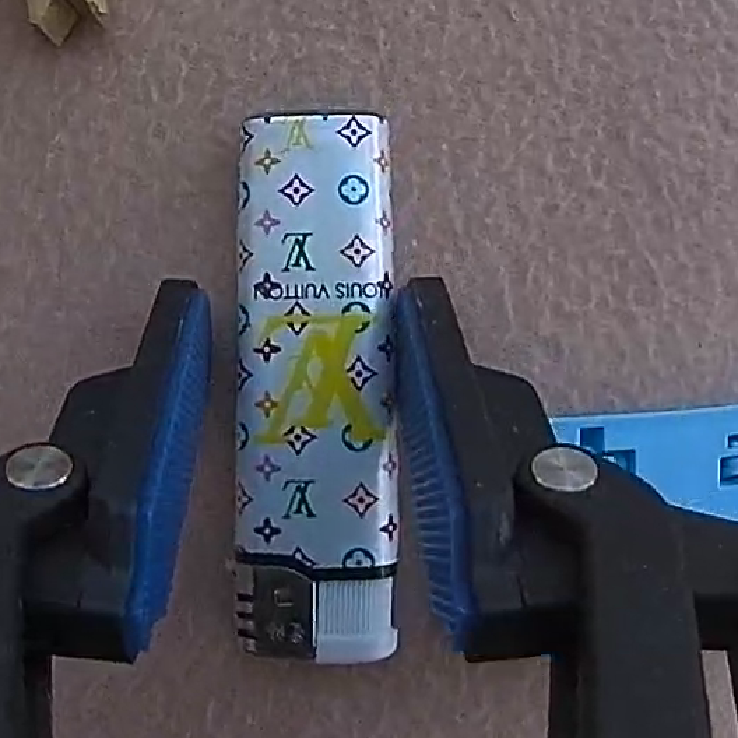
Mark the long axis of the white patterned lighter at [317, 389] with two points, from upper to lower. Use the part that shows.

[319, 112] and [313, 663]

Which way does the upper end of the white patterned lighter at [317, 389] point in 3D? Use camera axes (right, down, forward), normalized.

(0.00, -1.00, 0.07)

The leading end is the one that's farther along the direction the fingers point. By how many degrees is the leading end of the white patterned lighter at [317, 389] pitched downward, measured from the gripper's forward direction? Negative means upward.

-52

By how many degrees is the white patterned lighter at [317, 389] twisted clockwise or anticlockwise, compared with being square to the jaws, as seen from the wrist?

1° clockwise

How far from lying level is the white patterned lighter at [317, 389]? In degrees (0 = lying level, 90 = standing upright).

2°

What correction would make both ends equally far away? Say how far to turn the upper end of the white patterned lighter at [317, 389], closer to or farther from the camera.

turn it 3° closer to the camera

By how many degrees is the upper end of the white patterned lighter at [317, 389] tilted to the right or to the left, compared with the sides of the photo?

1° right

